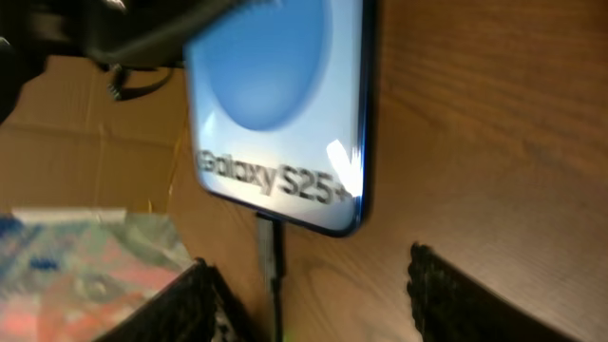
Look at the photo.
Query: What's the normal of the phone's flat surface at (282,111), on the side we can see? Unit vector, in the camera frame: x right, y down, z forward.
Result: (-0.60, 0.21, -0.77)
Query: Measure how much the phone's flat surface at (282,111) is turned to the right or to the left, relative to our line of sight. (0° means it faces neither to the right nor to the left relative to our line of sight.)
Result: to the left by 41 degrees
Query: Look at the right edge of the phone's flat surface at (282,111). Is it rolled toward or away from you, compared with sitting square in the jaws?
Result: toward me
